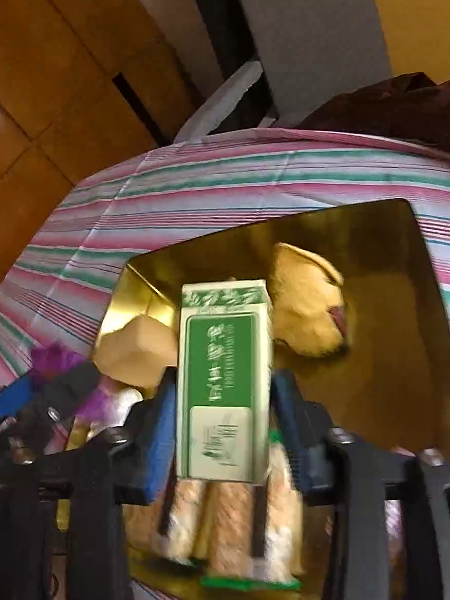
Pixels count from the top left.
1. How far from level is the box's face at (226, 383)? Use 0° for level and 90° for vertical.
19 degrees
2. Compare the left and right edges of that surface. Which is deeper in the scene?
the left edge
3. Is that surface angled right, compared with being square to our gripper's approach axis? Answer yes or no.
no
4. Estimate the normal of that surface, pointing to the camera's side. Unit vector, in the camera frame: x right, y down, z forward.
x=-0.21, y=-0.34, z=-0.92
